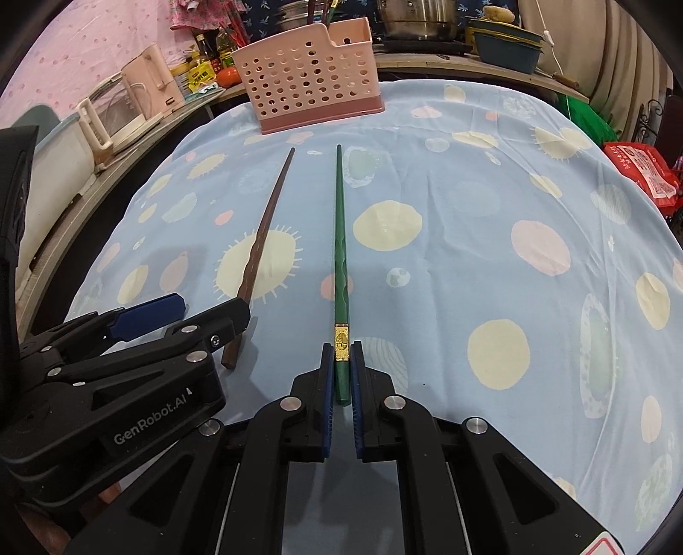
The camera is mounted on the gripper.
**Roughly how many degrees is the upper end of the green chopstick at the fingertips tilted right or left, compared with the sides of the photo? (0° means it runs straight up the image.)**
Left by 1°.

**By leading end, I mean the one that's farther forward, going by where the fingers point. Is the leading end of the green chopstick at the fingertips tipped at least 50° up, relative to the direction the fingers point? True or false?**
False.

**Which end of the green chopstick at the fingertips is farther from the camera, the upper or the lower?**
The upper end.

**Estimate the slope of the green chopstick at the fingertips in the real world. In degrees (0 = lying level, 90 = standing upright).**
2°.

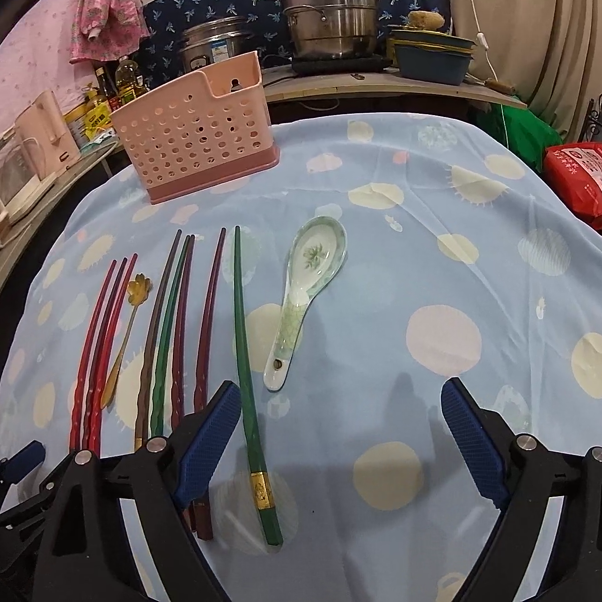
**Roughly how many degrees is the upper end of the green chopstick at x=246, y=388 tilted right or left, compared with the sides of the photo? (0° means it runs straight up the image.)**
Left by 7°.

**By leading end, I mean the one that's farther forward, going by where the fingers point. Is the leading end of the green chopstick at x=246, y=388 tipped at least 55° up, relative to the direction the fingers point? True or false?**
False.

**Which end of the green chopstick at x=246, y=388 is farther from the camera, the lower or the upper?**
The upper end.

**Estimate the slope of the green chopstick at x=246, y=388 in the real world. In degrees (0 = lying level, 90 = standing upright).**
1°.

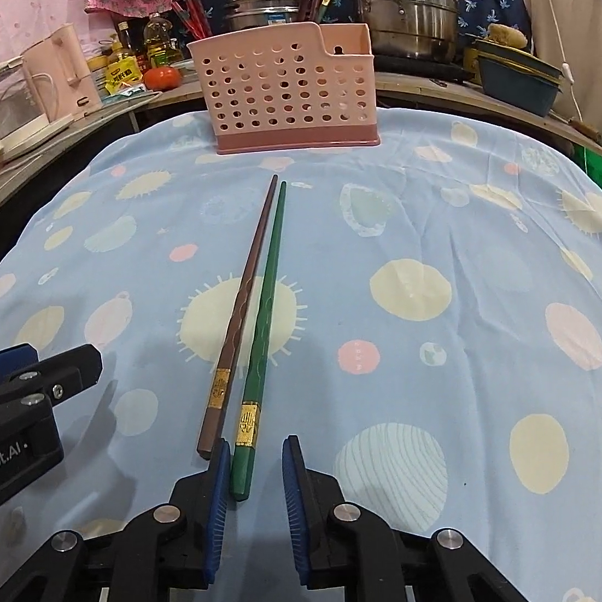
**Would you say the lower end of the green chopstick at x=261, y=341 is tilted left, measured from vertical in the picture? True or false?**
True.

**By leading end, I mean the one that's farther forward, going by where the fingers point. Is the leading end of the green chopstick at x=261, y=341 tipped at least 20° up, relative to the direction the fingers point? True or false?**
True.

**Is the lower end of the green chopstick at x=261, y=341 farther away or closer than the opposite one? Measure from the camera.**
Closer.

